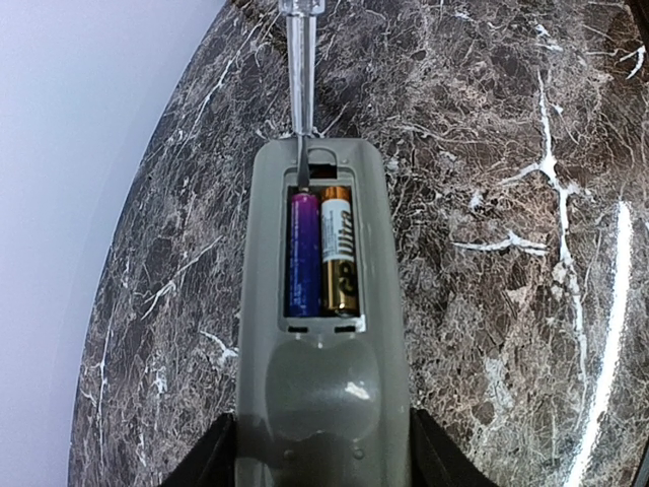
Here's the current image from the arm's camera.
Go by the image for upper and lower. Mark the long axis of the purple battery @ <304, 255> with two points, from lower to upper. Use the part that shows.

<304, 317> and <305, 193>

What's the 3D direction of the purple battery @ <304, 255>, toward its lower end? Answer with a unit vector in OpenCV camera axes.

[0.02, 0.89, -0.46]

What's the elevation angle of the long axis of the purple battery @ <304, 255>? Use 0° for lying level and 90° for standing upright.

7°

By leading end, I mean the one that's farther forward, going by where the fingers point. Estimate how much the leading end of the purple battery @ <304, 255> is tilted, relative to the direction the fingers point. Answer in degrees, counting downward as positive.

-39

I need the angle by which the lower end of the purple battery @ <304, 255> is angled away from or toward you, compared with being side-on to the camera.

Toward me by 26°

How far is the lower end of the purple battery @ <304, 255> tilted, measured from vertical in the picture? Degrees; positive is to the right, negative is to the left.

-1

